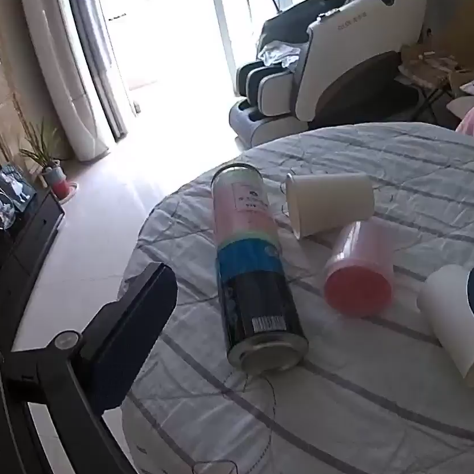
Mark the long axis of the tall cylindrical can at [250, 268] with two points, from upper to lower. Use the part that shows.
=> [234, 163] and [271, 371]
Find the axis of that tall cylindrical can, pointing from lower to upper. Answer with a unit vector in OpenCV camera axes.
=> [-0.09, -0.68, 0.72]
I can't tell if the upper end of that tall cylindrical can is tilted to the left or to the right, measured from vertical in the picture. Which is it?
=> left
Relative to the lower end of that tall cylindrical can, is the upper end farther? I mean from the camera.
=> yep
